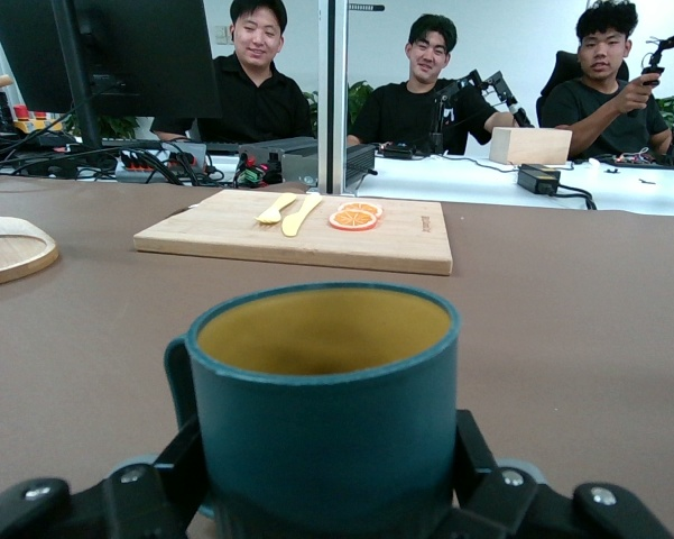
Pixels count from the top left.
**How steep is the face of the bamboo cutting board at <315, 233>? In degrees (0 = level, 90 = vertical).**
1 deg

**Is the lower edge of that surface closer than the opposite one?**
yep

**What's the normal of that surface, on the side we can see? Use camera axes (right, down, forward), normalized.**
(0.01, -0.92, -0.39)

